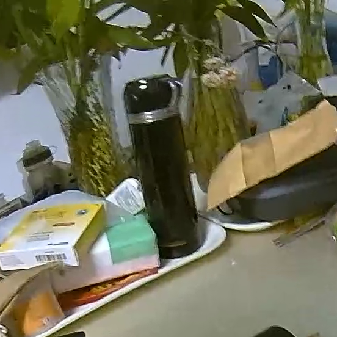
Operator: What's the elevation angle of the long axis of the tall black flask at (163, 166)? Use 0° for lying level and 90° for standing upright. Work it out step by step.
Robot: Ends: lower (181, 256); upper (147, 77)
Axis, upper to lower (right, down, forward): x=0.19, y=0.95, z=0.24
Up: x=-0.21, y=-0.94, z=-0.26
Result: 88°.
